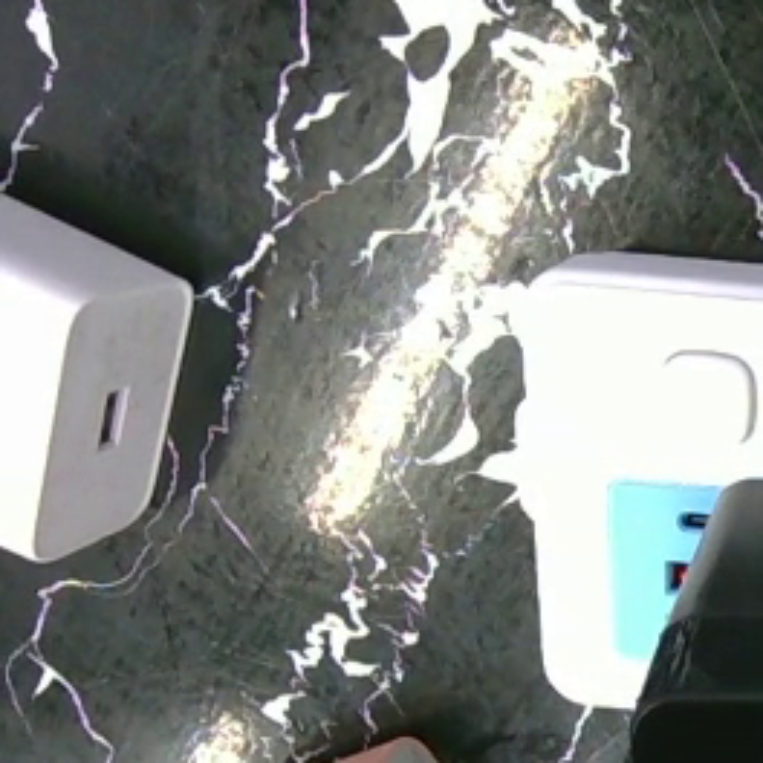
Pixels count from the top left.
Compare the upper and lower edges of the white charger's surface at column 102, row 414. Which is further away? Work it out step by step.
Normal (right, down, forward): [0.84, 0.40, -0.36]
Result: The lower edge.
